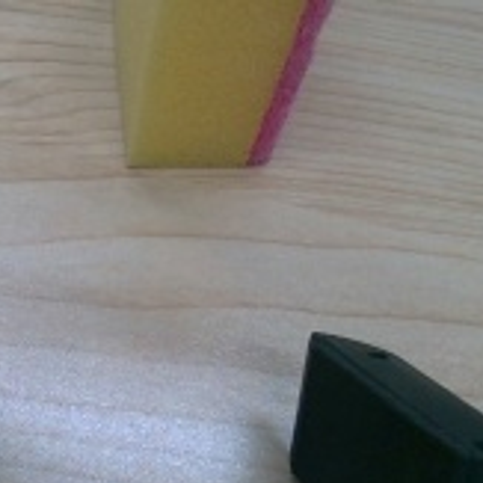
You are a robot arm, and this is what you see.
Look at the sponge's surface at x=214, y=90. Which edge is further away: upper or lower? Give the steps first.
Normal (right, down, forward): (0.17, 0.81, -0.57)
Result: lower
